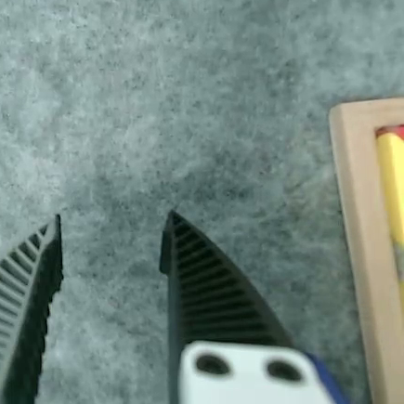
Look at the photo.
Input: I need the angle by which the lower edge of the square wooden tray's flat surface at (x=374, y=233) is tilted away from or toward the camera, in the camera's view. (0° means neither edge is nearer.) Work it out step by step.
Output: Normal (right, down, forward): [0.17, -0.06, -0.98]
Result: 0 deg
